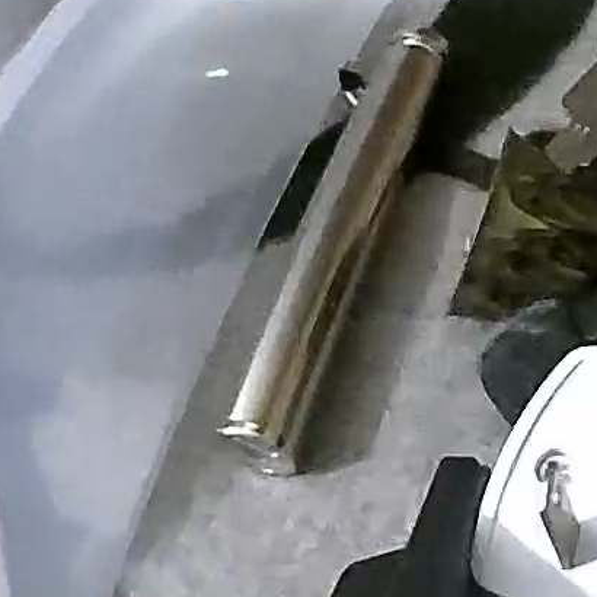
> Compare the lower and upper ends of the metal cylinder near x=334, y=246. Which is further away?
The upper end.
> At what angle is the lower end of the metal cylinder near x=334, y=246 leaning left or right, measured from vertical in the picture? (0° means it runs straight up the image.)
21 deg left.
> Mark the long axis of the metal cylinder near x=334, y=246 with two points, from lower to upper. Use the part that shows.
x=255, y=468 and x=425, y=28
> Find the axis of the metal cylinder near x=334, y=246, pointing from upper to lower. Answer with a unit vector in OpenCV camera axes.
(-0.33, 0.83, -0.46)
